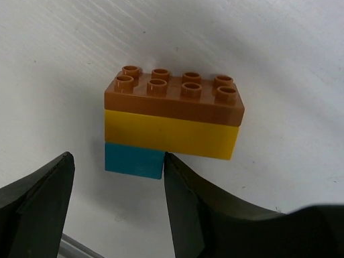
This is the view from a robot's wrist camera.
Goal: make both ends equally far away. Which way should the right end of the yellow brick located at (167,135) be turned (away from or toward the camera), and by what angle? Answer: 0°.
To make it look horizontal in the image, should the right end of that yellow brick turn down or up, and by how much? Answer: Turn it 8° up.
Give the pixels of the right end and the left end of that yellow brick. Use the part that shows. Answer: (236,145) and (102,125)
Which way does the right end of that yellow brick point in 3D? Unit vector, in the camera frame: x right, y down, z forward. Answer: x=0.99, y=0.14, z=0.01
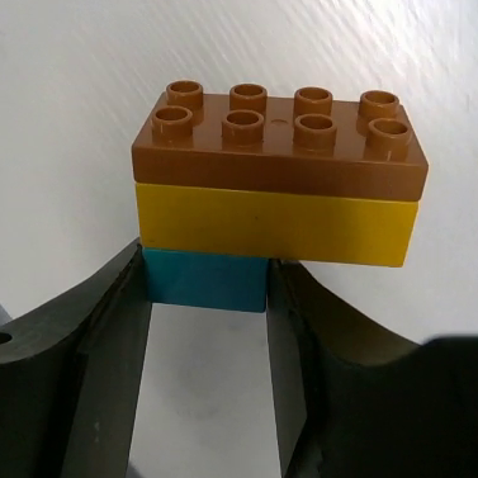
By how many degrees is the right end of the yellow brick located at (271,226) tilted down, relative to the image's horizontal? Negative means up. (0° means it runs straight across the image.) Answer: 5
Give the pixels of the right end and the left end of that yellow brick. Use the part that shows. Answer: (415,238) and (133,214)
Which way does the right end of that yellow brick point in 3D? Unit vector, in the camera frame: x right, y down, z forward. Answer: x=1.00, y=0.09, z=-0.03
